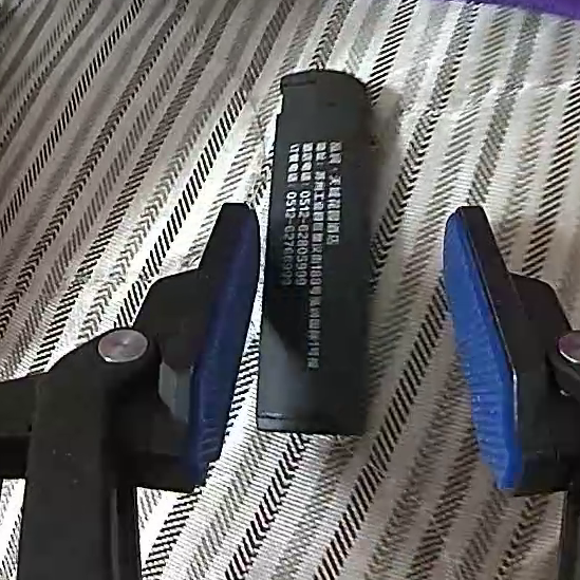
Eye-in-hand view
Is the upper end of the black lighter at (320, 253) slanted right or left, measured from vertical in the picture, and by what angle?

Right by 4 deg

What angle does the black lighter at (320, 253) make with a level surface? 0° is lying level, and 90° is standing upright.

0 deg

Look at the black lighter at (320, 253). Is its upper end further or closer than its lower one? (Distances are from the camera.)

Further

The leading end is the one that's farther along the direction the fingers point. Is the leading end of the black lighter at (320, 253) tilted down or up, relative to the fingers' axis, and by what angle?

Up by 41 deg

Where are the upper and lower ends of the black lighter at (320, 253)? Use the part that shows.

(332, 71) and (308, 434)

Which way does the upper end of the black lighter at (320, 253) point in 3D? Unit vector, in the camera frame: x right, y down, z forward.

[0.08, -0.97, 0.23]

